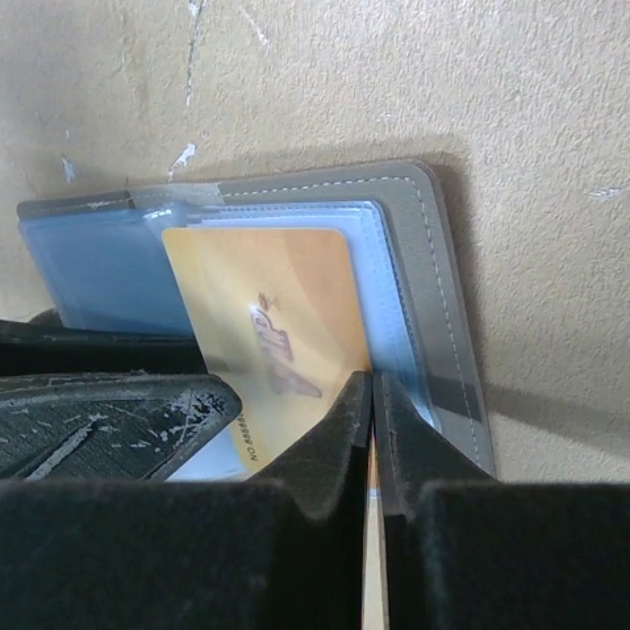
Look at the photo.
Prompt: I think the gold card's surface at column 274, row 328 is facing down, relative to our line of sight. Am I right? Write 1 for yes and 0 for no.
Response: 1

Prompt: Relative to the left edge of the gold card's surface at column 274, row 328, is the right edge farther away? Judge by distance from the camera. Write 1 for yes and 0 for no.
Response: 0

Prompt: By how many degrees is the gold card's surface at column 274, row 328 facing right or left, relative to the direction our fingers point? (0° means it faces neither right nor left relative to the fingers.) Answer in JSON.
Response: {"direction": "left", "degrees": 24}

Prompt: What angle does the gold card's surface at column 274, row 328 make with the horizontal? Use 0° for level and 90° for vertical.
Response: 5 degrees

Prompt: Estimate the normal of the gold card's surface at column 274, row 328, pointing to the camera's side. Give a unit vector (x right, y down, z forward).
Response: (-0.47, 0.48, -0.75)

